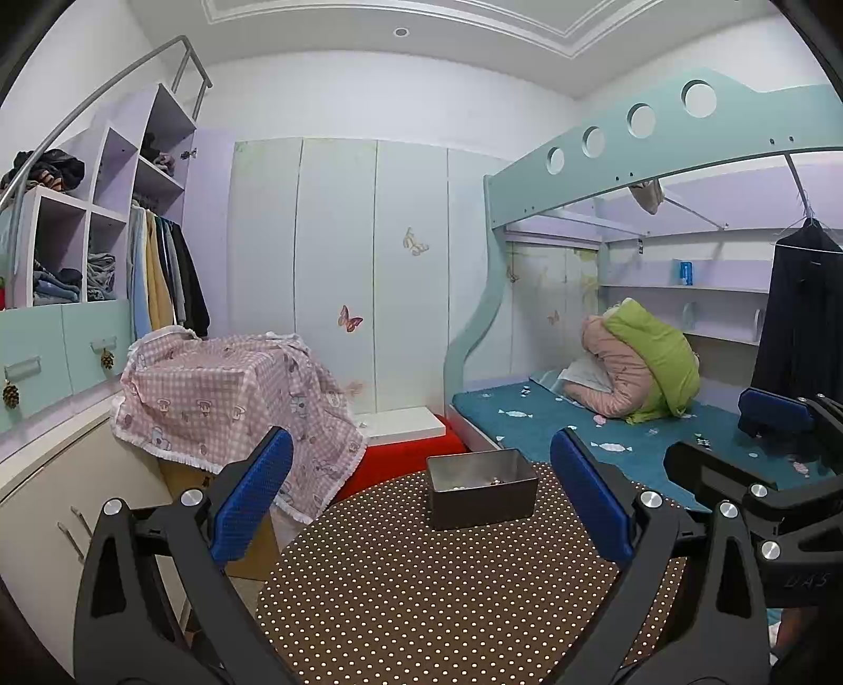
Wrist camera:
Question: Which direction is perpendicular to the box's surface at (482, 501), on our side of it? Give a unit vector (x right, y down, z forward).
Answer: [0.08, 0.15, -0.99]

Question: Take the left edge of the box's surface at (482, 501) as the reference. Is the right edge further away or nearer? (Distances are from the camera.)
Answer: Further away

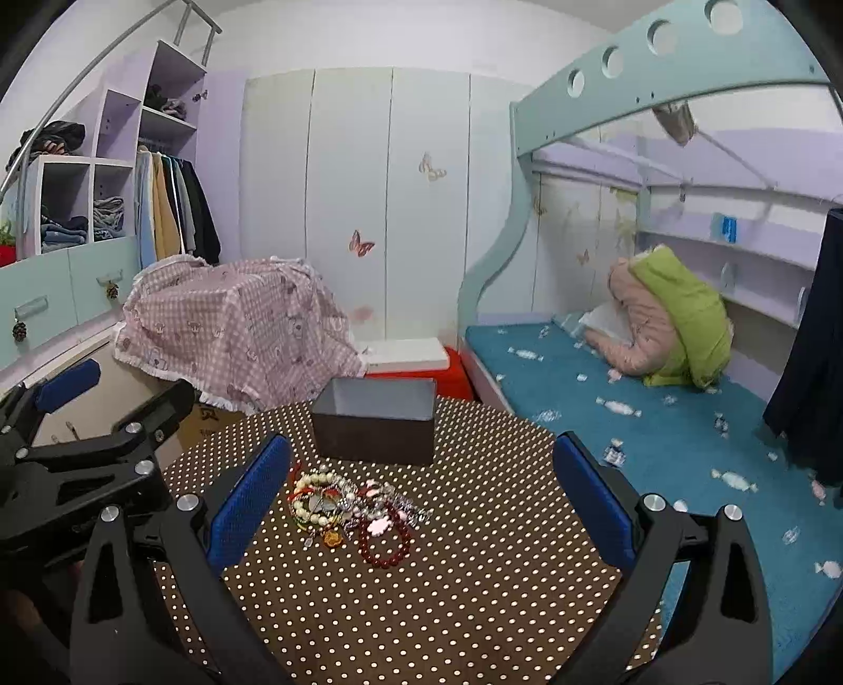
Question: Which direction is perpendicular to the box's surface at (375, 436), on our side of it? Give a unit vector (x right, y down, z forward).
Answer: [-0.07, 0.35, -0.94]

